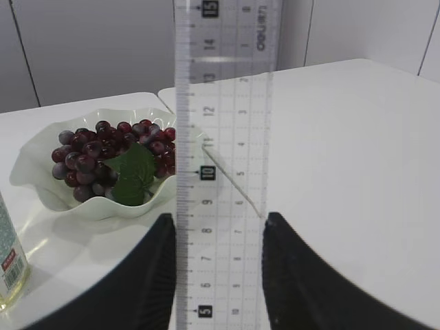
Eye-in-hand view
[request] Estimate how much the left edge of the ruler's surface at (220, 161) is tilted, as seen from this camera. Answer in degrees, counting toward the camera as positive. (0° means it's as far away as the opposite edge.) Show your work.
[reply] Normal (right, down, forward): (0.02, 0.23, -0.97)
Result: 1
